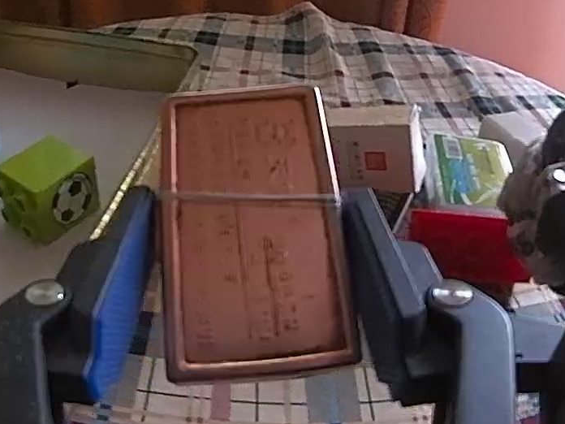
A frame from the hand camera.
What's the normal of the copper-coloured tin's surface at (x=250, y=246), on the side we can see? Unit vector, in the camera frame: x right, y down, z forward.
x=0.06, y=-0.35, z=-0.93
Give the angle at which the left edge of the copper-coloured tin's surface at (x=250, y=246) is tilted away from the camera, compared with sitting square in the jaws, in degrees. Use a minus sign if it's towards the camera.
1
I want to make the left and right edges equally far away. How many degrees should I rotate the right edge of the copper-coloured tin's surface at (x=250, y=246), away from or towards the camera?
0 degrees
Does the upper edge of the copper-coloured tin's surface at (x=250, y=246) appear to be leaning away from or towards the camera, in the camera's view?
away from the camera
